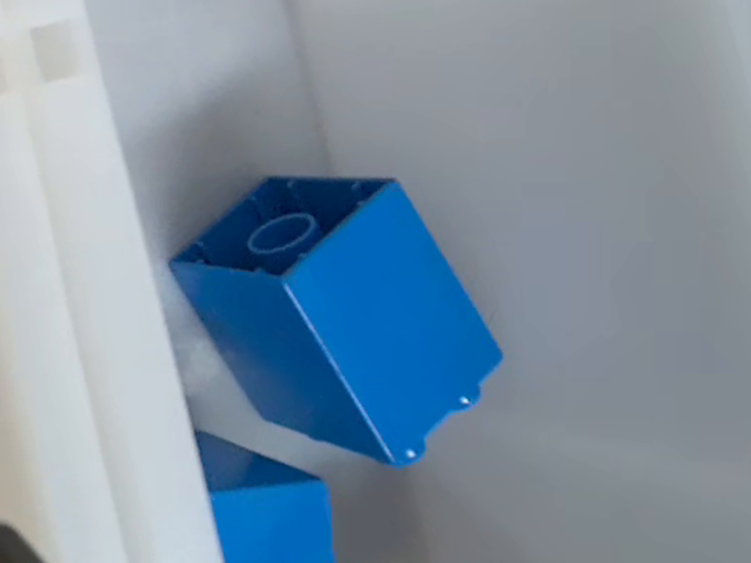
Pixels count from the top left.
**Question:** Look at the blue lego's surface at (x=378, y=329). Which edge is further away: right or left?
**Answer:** the right edge

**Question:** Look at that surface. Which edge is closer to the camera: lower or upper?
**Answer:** the upper edge

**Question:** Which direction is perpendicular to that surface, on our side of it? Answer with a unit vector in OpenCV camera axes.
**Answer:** x=0.70, y=0.07, z=-0.71

